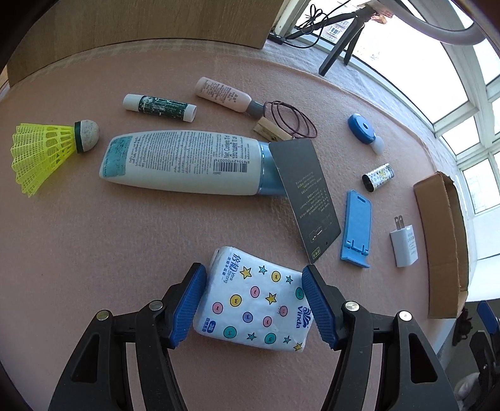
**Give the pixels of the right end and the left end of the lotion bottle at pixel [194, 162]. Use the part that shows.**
[289, 175] and [100, 157]

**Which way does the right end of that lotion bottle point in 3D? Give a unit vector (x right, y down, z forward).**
[0.97, 0.10, 0.24]

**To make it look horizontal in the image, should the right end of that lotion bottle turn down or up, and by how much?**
turn it up by 5 degrees

